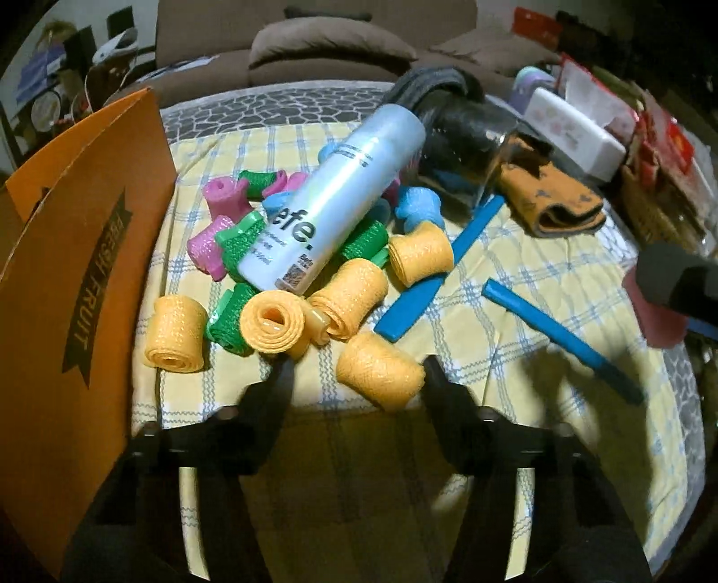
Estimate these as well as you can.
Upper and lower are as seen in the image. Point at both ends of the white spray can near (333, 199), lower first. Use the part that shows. (263, 293) and (410, 111)
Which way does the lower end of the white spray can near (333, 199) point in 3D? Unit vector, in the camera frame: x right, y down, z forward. [-0.57, 0.82, -0.12]
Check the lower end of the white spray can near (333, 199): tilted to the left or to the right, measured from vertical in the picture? to the left
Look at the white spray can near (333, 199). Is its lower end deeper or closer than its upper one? closer
